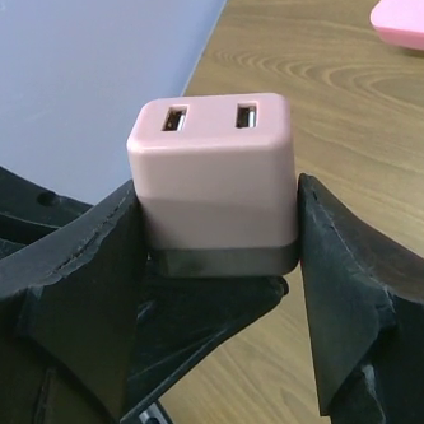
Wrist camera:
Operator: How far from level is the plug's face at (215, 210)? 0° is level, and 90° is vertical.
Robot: 65 degrees
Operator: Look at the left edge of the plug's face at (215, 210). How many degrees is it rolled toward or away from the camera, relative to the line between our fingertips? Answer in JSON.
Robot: {"direction": "away", "degrees": 2}
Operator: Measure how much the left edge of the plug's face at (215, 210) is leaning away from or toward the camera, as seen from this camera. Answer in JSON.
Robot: {"direction": "away", "degrees": 6}
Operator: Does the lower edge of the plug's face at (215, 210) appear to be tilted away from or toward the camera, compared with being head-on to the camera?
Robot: away
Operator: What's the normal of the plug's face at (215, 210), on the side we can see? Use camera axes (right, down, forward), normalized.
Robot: [-0.09, 0.58, -0.81]
